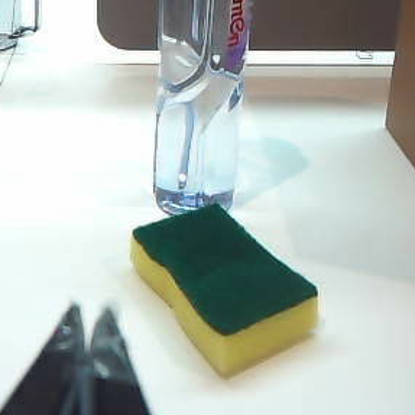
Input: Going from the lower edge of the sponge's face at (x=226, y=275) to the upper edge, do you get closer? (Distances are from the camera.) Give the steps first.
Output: Normal (right, down, forward): (0.05, -0.82, -0.57)
Result: No
